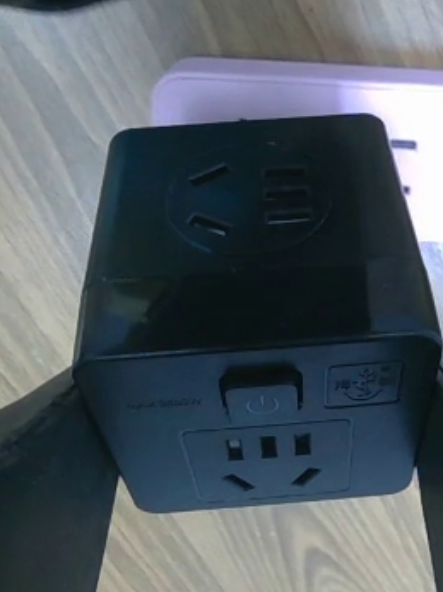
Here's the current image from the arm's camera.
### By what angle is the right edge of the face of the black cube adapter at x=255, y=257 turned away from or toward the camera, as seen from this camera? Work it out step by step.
Normal (right, down, forward): (-0.12, -0.61, -0.79)
Result: Toward by 6 deg.

